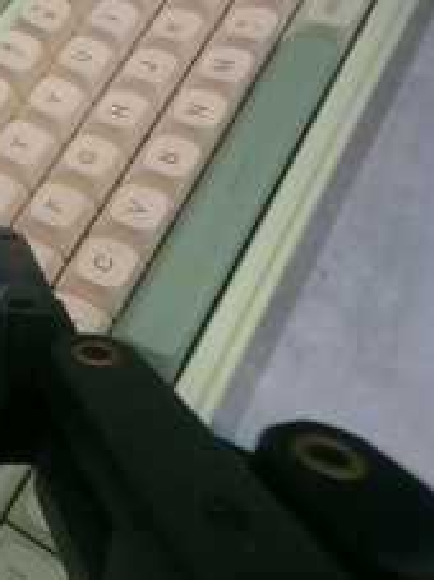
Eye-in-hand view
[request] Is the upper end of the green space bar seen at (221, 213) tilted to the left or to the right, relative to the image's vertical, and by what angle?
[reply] 29° to the right
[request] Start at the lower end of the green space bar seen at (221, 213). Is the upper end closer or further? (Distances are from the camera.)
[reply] Further
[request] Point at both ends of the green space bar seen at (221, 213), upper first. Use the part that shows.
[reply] (325, 29) and (137, 362)
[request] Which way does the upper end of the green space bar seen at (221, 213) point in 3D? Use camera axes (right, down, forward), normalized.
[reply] x=0.37, y=-0.77, z=0.51
